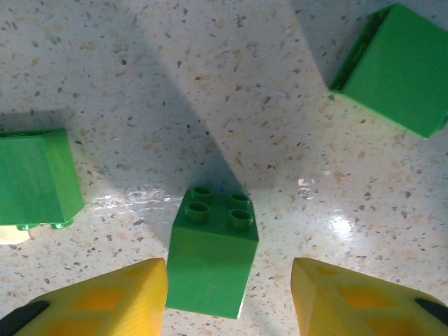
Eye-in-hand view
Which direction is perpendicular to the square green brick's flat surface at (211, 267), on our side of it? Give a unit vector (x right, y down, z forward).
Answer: x=-0.03, y=0.32, z=-0.95
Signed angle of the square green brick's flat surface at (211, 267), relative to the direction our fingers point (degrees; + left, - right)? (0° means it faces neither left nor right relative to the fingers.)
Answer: 1
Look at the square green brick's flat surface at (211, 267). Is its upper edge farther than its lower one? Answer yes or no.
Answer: no
